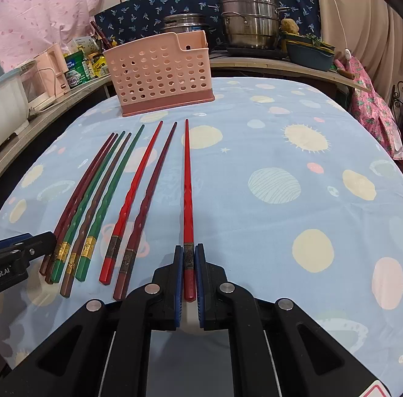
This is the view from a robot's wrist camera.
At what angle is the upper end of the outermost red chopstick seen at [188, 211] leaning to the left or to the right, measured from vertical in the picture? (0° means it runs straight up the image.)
1 degree left

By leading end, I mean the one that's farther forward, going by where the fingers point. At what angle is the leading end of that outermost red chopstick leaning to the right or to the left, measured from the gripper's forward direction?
1 degree left

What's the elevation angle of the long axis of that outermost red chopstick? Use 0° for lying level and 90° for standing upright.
1 degree

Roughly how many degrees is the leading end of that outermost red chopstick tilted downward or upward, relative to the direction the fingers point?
34 degrees up

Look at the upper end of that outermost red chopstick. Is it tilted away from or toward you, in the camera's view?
away

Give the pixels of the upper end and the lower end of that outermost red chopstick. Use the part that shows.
[186, 119] and [189, 302]

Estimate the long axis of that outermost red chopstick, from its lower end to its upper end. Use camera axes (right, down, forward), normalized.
[-0.06, -0.73, 0.68]

